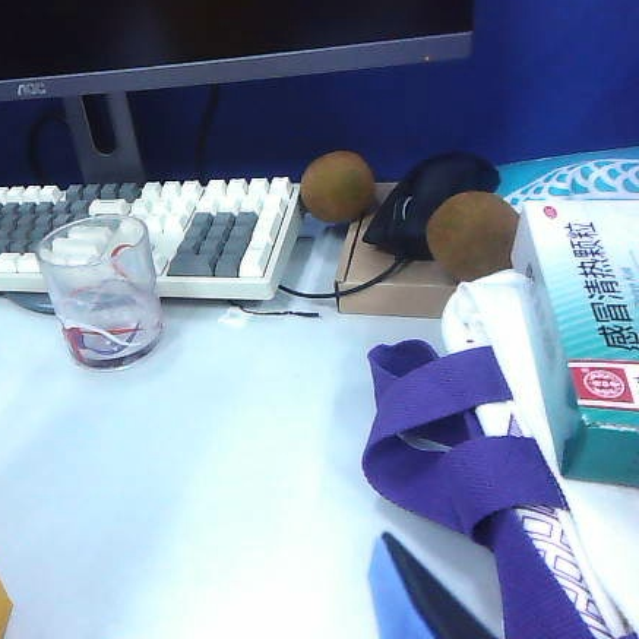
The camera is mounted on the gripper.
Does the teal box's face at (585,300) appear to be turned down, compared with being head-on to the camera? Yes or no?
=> no
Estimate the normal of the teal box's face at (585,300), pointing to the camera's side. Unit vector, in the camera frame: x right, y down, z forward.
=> (-0.07, -0.75, -0.66)
